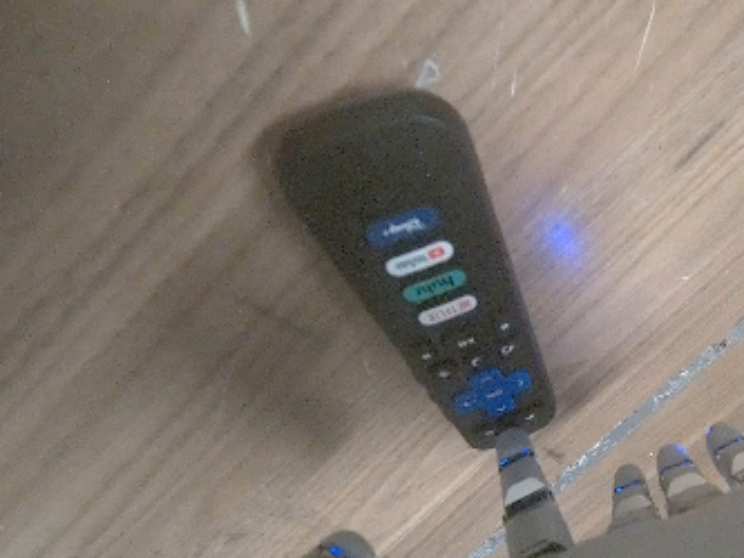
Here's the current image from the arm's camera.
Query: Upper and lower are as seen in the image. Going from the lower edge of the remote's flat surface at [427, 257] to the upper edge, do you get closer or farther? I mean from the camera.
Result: Closer
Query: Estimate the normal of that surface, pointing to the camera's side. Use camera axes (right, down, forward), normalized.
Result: [0.17, 0.59, -0.79]
